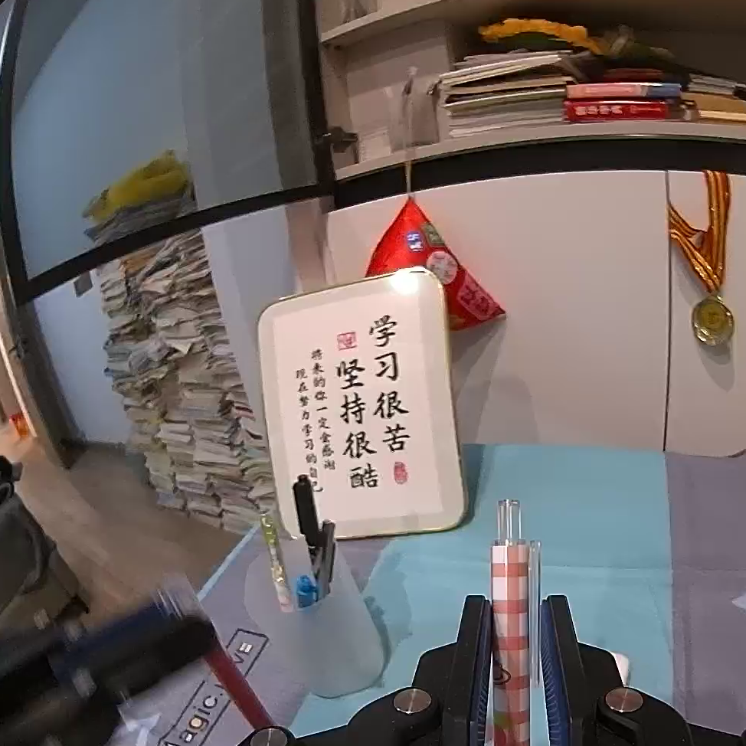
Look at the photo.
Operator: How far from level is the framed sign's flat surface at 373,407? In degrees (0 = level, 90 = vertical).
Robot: 65°
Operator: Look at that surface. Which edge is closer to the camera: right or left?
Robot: Right
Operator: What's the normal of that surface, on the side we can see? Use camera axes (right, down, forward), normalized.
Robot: (-0.31, -0.06, -0.95)
